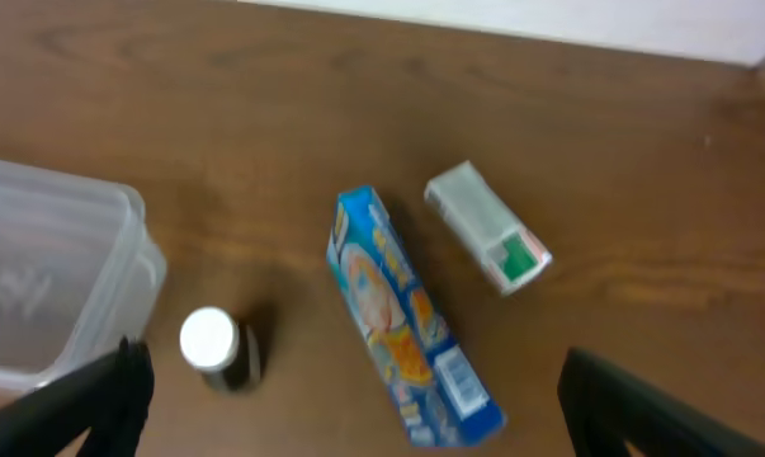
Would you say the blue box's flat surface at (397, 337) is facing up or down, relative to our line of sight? down
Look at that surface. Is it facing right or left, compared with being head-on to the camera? left
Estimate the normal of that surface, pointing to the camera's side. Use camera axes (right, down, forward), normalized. x=-0.85, y=0.30, z=-0.44
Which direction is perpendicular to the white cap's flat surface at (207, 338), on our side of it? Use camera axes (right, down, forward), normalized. x=0.14, y=-0.49, z=-0.86
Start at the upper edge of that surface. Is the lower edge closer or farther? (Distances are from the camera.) closer
